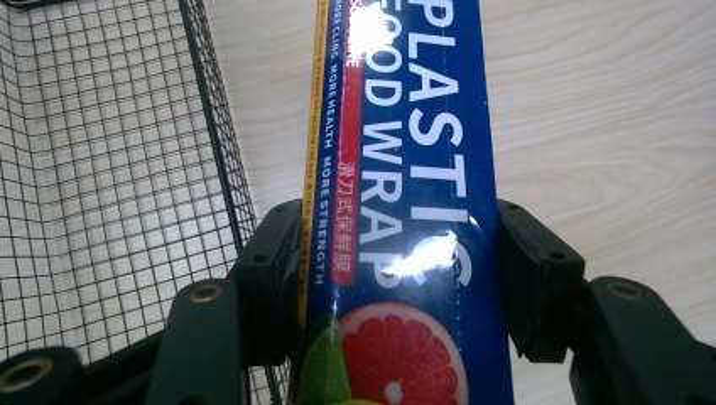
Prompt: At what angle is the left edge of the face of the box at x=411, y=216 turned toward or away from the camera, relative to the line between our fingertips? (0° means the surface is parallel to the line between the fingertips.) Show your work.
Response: Normal (right, down, forward): x=0.11, y=-0.31, z=-0.94
Line between the fingertips: x=1.00, y=0.00, z=0.00
Result: Toward the camera by 6°.

